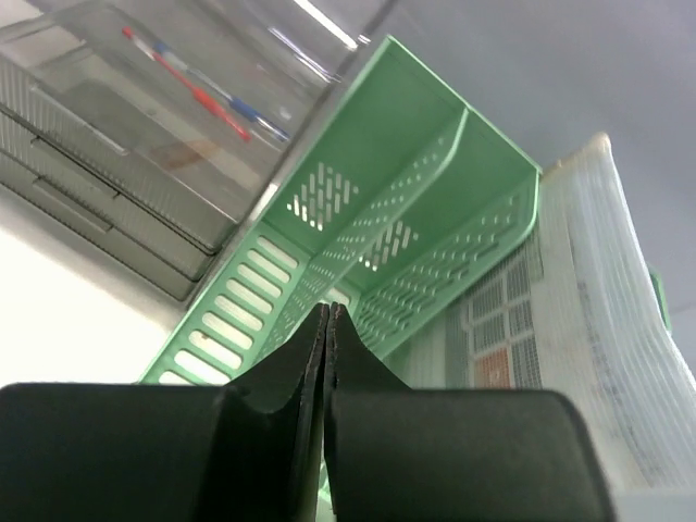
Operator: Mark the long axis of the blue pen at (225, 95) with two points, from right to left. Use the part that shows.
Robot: (287, 139) and (154, 45)
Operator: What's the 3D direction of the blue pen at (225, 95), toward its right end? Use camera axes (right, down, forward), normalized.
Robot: [0.81, 0.53, 0.27]
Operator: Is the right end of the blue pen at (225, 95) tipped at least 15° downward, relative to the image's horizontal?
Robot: yep
